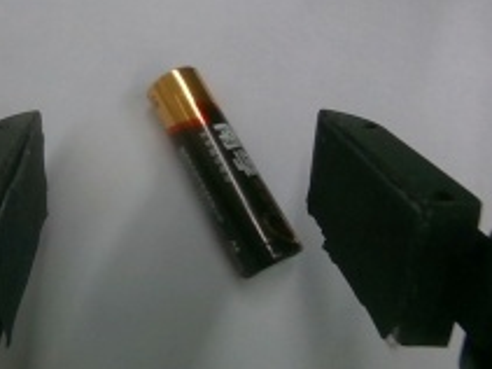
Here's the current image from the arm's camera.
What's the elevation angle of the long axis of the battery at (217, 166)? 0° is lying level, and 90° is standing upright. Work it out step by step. Ends: lower (269, 267); upper (169, 71)
Axis, upper to lower (right, down, forward): x=0.45, y=0.88, z=-0.16
Up: x=0.36, y=-0.37, z=-0.86
Result: 1°
